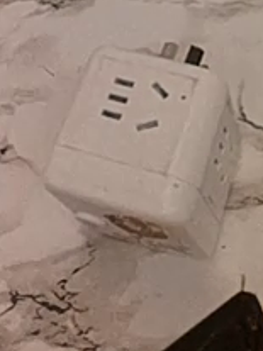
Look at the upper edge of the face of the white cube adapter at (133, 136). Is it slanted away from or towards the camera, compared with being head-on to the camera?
Away from the camera.

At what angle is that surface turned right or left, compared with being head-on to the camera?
Left by 18°.

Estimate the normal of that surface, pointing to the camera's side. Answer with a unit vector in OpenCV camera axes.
[-0.30, -0.32, -0.90]

